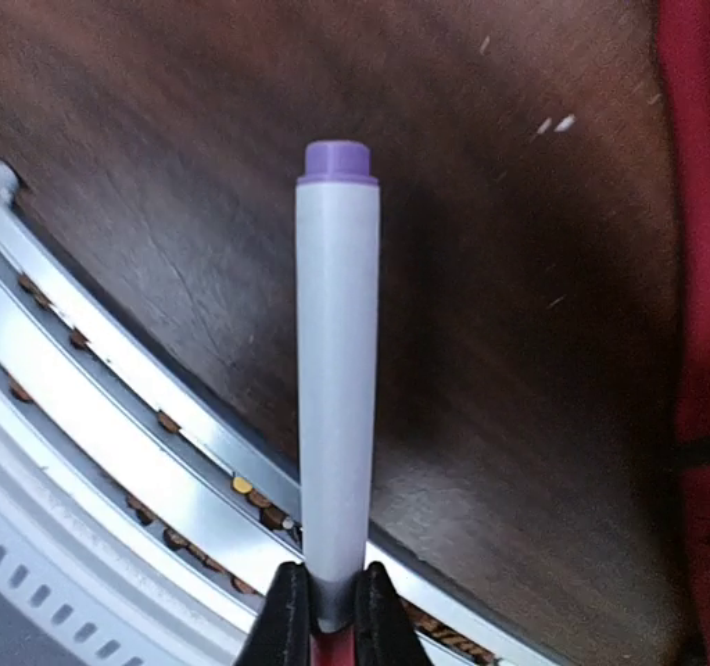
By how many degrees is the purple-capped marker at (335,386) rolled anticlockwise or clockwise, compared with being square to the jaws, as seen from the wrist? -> 1° clockwise
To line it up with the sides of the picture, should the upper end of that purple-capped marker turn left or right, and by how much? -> 0°
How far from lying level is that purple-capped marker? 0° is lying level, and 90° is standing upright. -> 6°
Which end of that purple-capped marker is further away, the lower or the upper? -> lower
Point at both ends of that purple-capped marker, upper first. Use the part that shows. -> (333,140) and (335,632)
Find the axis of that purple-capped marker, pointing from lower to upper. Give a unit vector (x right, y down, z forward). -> x=0.00, y=-0.97, z=-0.23
